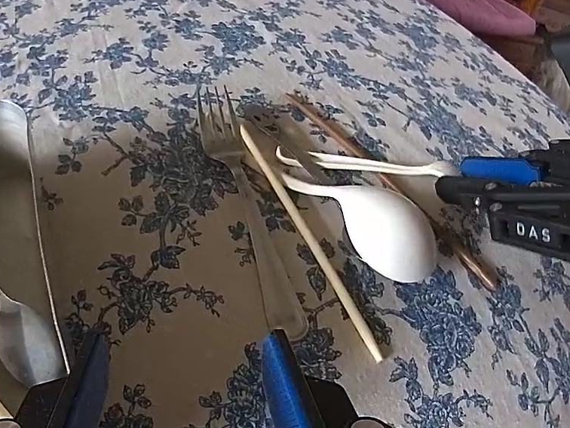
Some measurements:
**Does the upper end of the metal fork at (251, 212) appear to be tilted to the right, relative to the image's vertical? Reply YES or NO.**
NO

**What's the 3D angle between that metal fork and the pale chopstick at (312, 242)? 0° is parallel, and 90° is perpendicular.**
9 deg

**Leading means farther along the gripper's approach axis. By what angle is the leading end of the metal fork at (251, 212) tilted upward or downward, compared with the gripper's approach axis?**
Up by 33 deg

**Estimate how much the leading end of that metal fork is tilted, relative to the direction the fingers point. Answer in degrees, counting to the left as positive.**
11

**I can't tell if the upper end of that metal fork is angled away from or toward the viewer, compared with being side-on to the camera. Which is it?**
Away

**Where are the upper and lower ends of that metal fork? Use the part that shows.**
(203, 86) and (294, 339)

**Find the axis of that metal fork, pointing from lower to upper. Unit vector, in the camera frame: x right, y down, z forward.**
[-0.30, -0.72, 0.62]

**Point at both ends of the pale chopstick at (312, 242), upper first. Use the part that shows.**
(237, 125) and (380, 361)

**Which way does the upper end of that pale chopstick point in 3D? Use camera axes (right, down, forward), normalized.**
[-0.44, -0.72, 0.53]

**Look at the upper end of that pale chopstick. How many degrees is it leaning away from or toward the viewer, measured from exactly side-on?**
Away by 30 deg

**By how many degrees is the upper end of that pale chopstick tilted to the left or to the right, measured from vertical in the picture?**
Left by 31 deg

